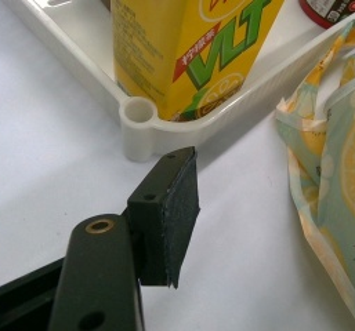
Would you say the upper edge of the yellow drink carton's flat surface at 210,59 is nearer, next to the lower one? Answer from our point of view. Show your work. Normal (right, down, forward): x=0.64, y=0.71, z=-0.29
Result: yes
